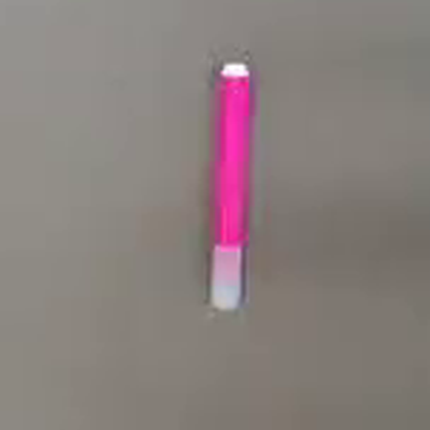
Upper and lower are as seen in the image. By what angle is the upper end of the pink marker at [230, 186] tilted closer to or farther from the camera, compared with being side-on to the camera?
12° closer to the camera.
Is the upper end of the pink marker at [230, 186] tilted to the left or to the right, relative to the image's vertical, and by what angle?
2° to the right.
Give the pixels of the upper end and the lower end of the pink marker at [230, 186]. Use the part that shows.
[235, 63] and [225, 310]
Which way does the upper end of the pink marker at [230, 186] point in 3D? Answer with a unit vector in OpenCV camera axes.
(0.04, -0.97, -0.24)
